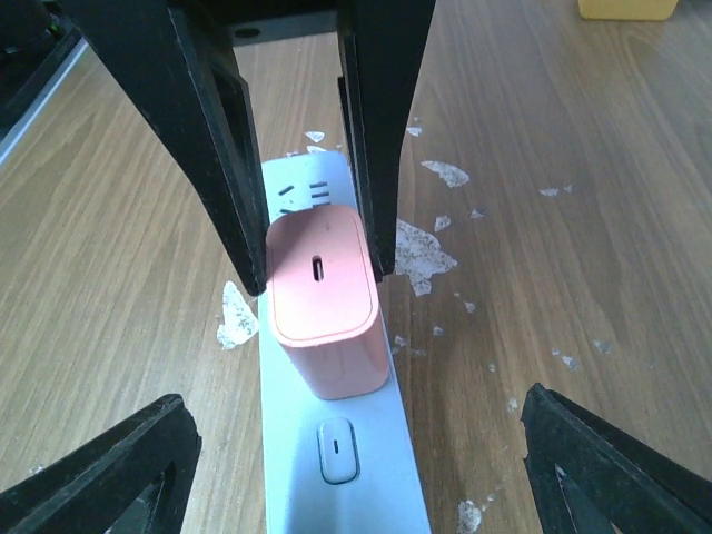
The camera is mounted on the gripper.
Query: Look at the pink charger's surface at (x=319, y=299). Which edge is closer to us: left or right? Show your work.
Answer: Normal (right, down, forward): [-0.14, -0.52, -0.84]
Result: Right
